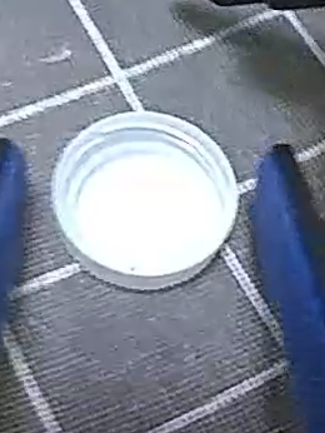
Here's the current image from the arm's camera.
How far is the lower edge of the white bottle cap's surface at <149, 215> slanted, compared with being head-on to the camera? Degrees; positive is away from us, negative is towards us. -17
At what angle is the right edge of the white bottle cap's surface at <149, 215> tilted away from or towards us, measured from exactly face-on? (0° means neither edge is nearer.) away by 6°
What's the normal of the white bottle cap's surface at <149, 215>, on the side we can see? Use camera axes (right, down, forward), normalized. x=0.12, y=-0.29, z=-0.95
